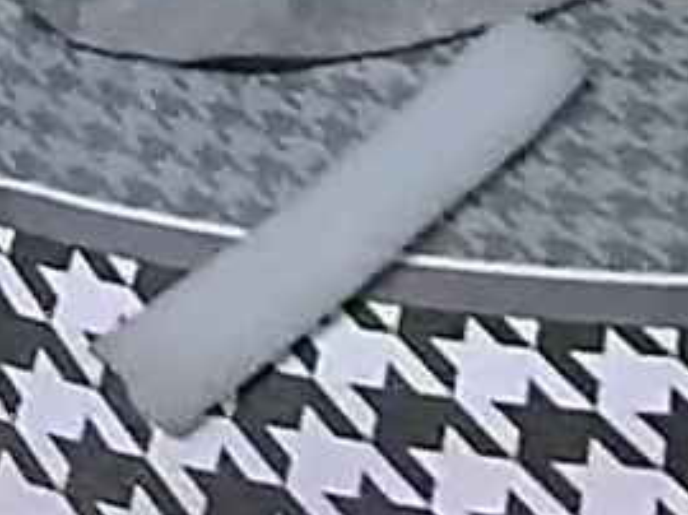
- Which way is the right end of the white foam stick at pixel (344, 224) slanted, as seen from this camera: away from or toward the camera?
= Away
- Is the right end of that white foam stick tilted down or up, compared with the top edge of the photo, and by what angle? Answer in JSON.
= {"direction": "up", "degrees": 37}
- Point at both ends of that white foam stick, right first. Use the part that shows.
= (571, 36) and (105, 392)
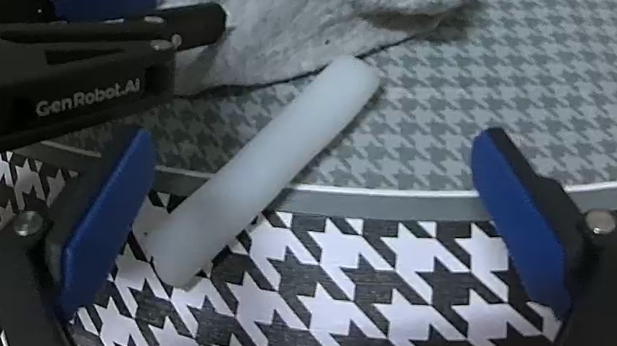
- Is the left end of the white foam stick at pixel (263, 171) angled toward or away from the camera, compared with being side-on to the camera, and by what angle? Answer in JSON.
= {"direction": "toward", "degrees": 6}
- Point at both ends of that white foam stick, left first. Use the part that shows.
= (155, 272) and (368, 64)
